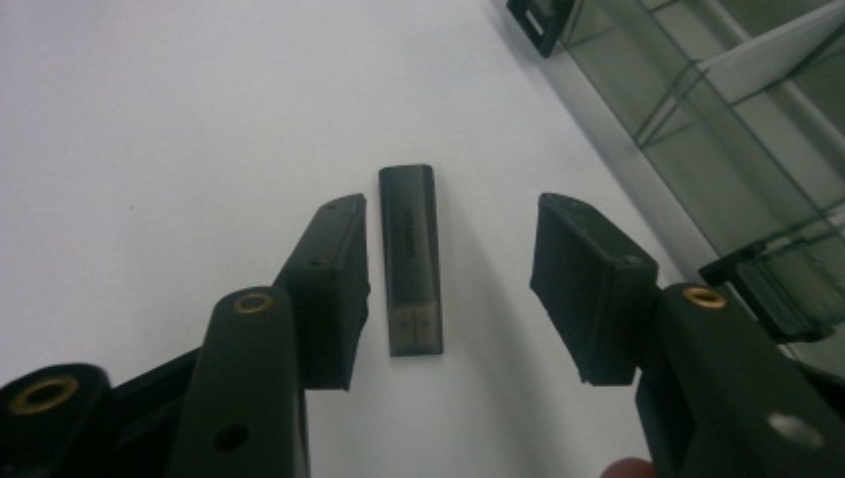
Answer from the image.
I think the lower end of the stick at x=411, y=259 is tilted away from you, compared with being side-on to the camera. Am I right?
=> No
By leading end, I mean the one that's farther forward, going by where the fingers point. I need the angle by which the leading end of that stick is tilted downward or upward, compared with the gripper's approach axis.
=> Up by 58°
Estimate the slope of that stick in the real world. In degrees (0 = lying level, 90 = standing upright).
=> 3°
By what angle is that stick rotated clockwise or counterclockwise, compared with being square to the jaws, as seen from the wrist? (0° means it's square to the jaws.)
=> CCW by 6°
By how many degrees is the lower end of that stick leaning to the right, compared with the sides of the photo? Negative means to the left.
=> 4
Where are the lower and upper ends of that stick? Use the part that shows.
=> x=418, y=355 and x=404, y=165
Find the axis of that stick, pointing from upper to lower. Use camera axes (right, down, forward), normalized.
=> (0.08, 0.97, -0.25)
